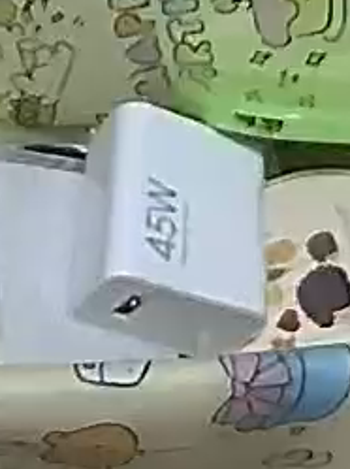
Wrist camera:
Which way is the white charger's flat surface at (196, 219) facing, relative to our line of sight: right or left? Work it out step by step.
Normal (right, down, forward): x=0.50, y=-0.47, z=-0.73
Result: right

